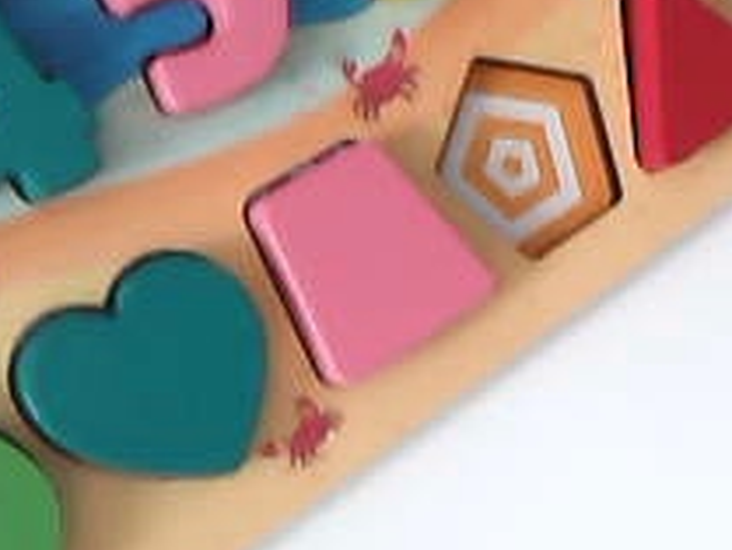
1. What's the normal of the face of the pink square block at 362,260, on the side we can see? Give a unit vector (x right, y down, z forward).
[0.30, -0.15, -0.94]
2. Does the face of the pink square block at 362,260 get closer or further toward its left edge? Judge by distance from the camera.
closer
